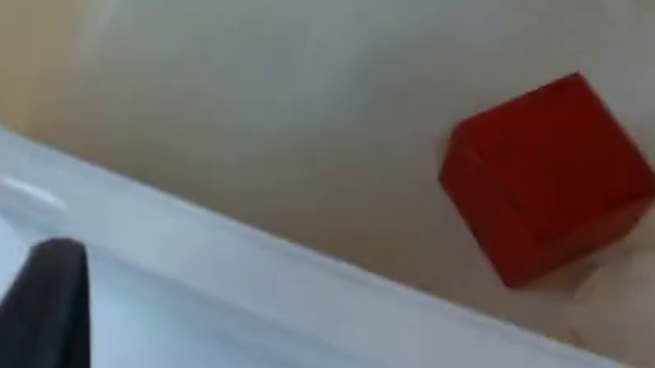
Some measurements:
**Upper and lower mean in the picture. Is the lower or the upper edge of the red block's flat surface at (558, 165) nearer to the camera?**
Lower.

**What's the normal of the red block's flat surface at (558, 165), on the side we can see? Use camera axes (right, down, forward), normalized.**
x=0.00, y=-0.32, z=-0.95

